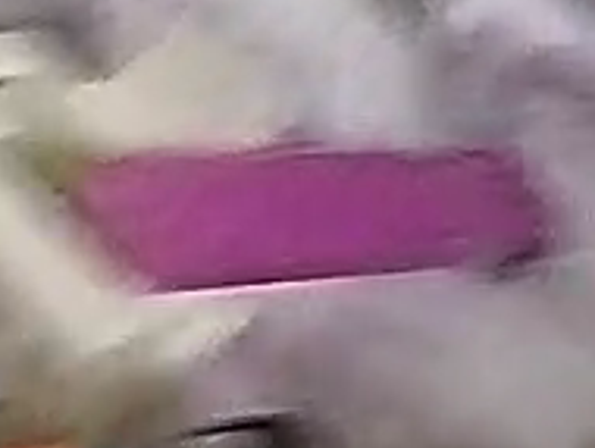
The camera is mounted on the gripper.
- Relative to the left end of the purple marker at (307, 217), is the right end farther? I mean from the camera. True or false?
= true
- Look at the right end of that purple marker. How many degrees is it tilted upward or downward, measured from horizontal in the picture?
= 3 degrees up
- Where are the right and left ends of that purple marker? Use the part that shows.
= (548, 205) and (66, 233)
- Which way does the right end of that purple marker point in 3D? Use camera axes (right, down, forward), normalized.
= (0.72, -0.04, 0.69)
